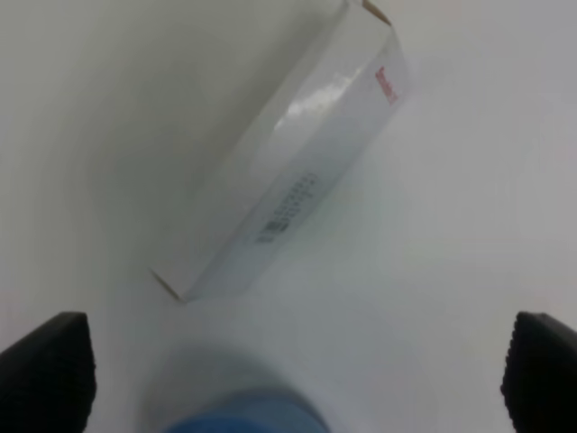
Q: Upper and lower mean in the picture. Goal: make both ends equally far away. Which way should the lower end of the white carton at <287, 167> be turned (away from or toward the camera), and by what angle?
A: turn it toward the camera by 7 degrees
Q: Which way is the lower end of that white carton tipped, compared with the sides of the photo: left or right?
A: left
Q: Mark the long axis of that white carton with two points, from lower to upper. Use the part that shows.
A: <184, 304> and <394, 21>
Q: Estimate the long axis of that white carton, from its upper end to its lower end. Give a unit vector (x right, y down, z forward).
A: (-0.60, 0.78, 0.18)
